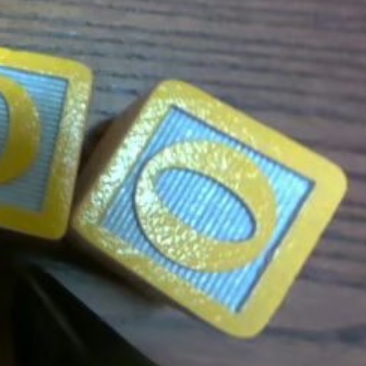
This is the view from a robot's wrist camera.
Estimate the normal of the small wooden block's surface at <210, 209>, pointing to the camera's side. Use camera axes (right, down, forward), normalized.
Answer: (0.31, -0.06, -0.95)
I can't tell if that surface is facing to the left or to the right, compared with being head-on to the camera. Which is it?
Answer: right
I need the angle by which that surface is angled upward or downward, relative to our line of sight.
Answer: 1 degree up
